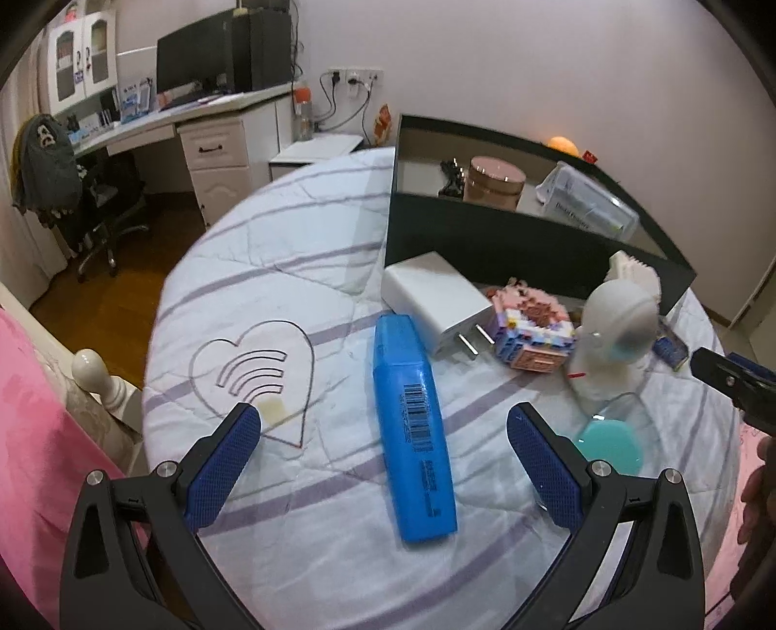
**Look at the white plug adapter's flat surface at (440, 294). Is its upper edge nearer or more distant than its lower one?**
more distant

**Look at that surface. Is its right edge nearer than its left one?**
no

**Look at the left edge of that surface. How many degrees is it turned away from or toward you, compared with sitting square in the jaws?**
toward by 3 deg

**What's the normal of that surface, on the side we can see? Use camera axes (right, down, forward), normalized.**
x=0.09, y=-0.65, z=-0.76

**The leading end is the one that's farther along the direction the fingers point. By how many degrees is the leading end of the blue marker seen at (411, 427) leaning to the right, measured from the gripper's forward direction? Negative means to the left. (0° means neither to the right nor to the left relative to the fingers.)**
-8

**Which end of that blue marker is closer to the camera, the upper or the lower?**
lower

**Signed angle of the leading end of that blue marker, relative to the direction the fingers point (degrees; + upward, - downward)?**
37

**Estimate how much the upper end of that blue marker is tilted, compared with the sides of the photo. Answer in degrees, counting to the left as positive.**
9

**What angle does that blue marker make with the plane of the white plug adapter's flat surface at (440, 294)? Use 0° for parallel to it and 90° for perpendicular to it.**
1 deg

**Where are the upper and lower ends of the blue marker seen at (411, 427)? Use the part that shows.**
(391, 313) and (429, 540)

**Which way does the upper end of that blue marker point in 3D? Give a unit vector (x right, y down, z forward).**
x=-0.13, y=-0.78, z=0.62

